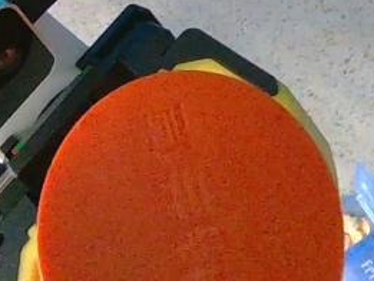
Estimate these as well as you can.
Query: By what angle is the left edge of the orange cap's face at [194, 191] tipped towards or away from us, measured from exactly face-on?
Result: away by 5°
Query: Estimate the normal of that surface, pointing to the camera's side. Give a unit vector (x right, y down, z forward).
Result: (-0.11, -0.07, -0.99)
